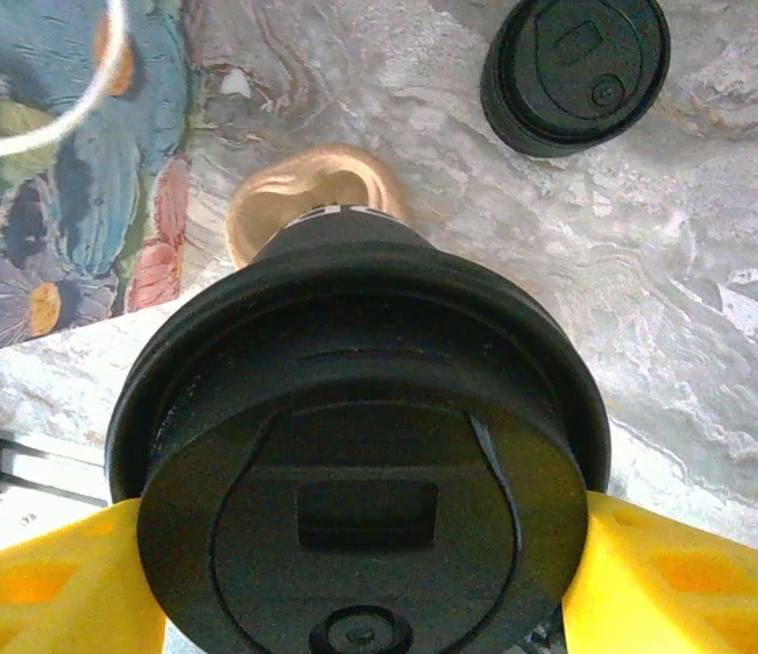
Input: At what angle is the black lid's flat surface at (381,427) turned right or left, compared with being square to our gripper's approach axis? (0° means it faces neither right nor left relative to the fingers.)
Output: 2° right
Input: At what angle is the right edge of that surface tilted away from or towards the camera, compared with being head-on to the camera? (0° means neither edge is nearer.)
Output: 5° away from the camera
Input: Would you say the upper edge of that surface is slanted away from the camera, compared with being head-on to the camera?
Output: no
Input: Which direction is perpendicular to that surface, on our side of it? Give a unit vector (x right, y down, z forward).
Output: x=0.07, y=0.40, z=-0.91
